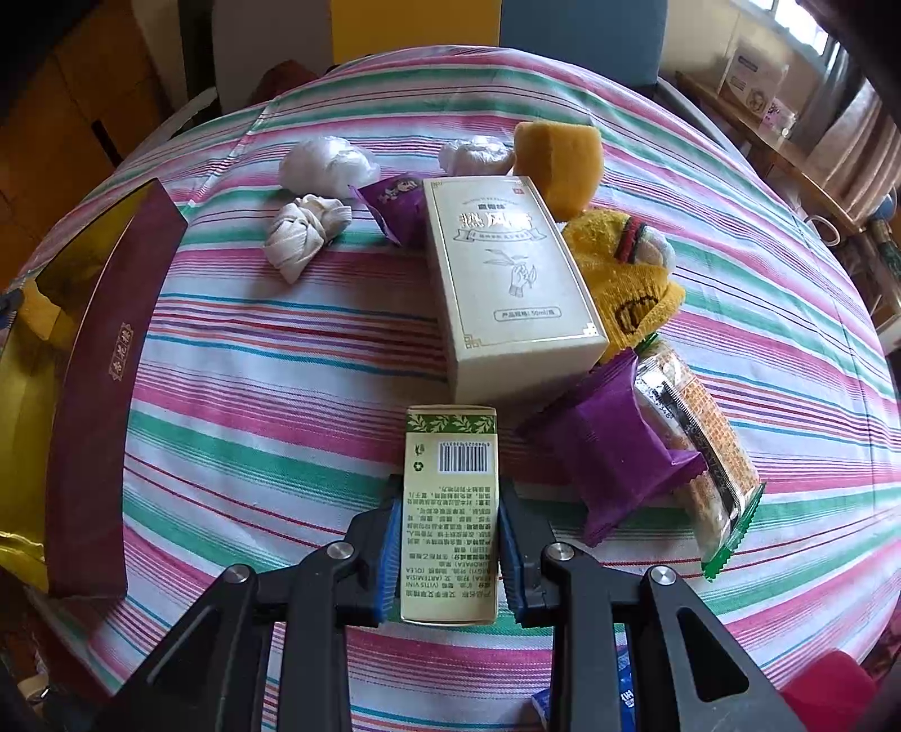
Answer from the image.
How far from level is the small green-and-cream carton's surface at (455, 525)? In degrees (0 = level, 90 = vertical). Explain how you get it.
Normal (right, down, forward): [0.00, -0.49, -0.87]
Up: [0.03, -0.44, -0.90]
Result: 3°

